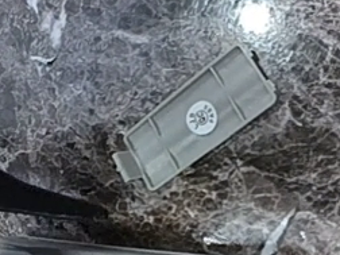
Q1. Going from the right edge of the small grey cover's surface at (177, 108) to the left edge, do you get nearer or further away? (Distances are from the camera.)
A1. further away

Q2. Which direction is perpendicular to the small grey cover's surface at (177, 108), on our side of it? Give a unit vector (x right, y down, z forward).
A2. (-0.54, -0.06, -0.84)

